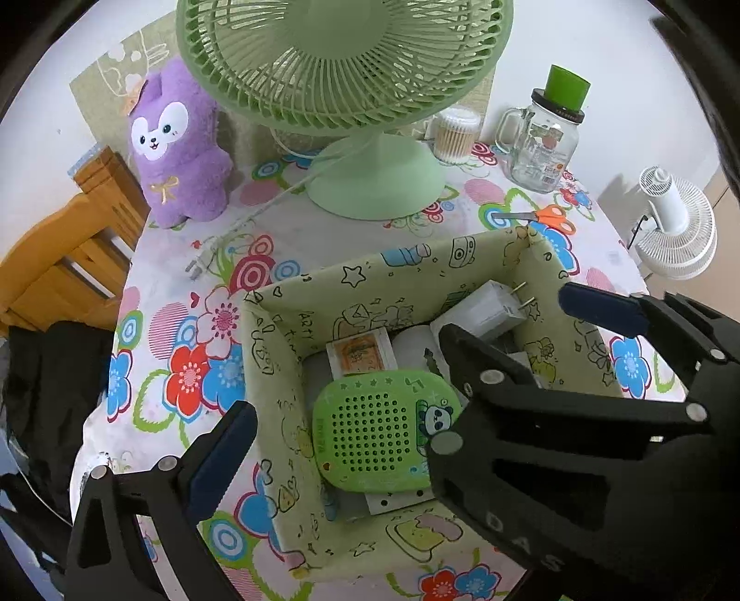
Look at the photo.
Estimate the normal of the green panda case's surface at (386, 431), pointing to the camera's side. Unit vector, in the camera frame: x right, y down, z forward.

(-0.27, -0.40, -0.88)

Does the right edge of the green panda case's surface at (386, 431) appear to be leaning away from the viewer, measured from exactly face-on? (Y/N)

N

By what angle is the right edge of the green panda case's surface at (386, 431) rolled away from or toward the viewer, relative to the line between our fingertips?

16° toward the viewer.

